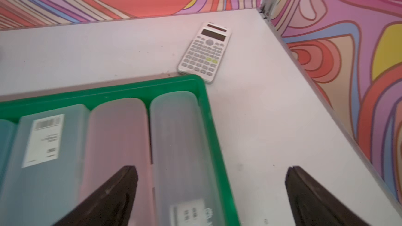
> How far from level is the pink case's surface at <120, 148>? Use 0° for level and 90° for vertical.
2 deg
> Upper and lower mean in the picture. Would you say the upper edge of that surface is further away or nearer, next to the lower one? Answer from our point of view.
further away
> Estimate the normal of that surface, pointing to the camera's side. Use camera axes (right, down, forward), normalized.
(0.02, -0.40, -0.92)
